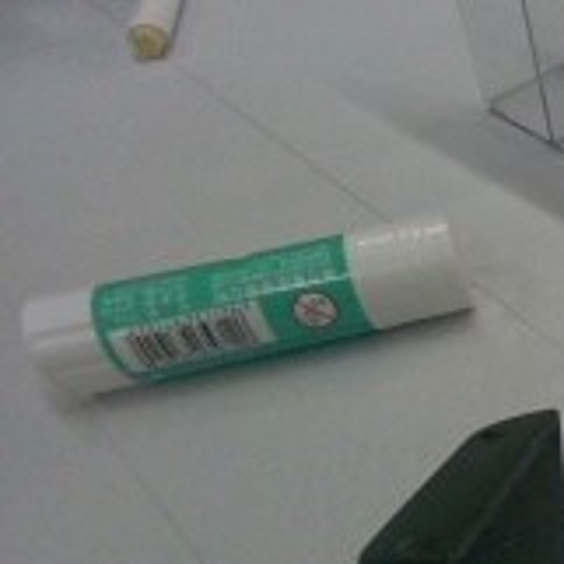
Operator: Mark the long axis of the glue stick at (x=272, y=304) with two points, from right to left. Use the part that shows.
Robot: (x=460, y=264) and (x=32, y=354)
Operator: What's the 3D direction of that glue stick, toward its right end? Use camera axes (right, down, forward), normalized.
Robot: [0.94, -0.26, -0.23]
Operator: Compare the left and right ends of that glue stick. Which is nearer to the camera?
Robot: Right.
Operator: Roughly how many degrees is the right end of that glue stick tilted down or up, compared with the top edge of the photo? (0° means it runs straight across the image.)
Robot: Up by 12°.
